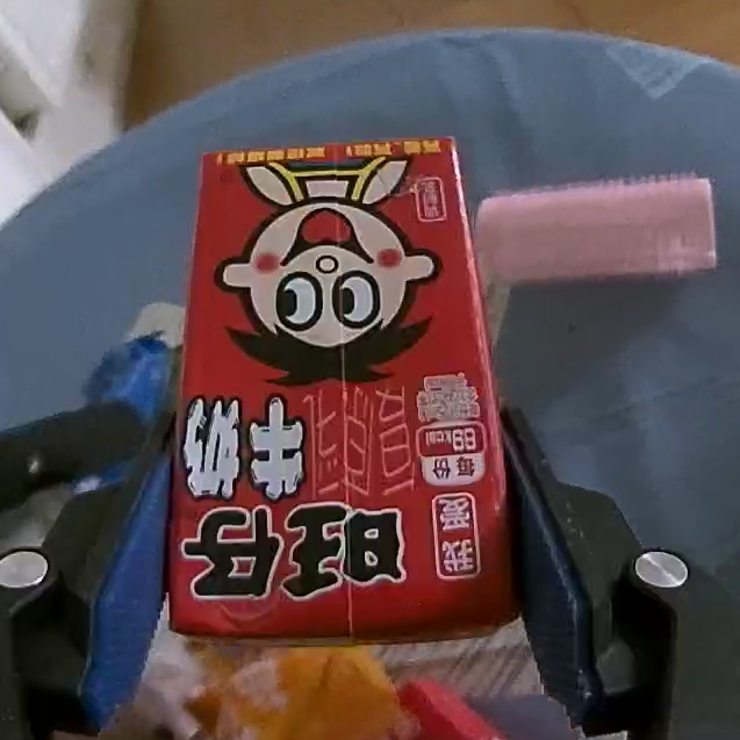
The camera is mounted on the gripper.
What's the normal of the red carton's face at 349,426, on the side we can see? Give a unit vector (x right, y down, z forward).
[-0.02, -0.30, -0.95]
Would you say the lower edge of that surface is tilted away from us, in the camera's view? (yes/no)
no
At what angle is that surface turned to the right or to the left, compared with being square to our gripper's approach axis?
to the left by 5°
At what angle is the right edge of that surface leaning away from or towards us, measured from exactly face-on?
towards us by 3°
